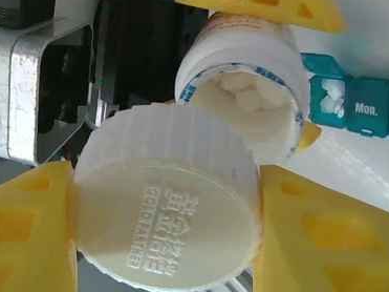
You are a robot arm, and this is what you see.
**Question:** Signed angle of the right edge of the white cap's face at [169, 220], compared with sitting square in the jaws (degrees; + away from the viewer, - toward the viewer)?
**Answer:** -6

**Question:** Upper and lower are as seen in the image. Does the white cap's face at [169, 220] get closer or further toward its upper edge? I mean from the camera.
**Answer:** closer

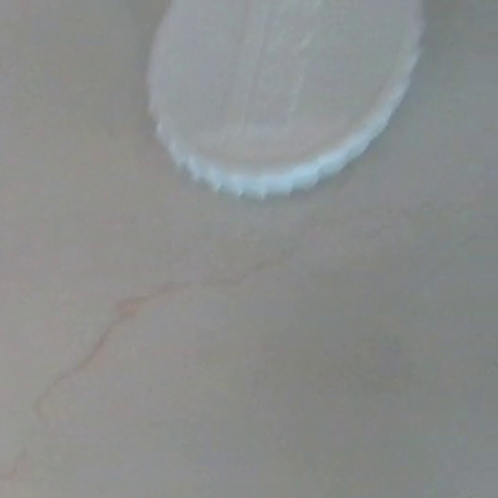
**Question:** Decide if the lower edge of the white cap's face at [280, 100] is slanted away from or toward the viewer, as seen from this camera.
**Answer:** toward the viewer

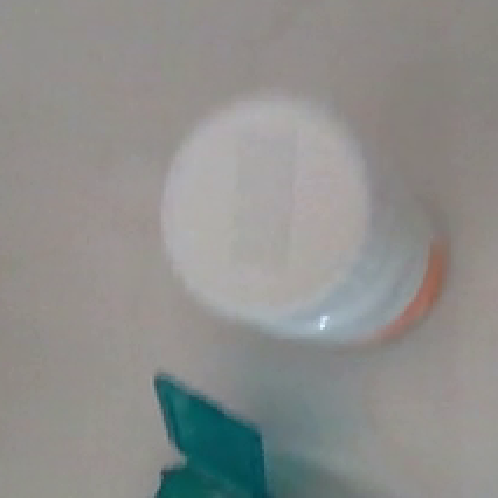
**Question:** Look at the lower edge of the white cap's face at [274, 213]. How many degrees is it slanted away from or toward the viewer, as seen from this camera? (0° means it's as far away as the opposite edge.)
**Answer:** 12 deg toward the viewer

